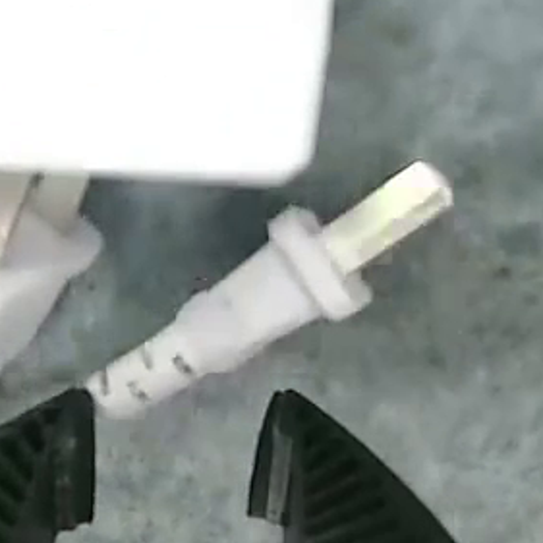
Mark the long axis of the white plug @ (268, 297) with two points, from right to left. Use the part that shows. (443, 178) and (101, 410)
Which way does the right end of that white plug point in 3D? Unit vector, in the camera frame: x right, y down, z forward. x=0.79, y=-0.55, z=-0.29
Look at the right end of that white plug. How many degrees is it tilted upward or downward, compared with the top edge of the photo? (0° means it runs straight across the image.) 34° up
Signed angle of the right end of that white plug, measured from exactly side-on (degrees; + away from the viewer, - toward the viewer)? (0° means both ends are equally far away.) -19
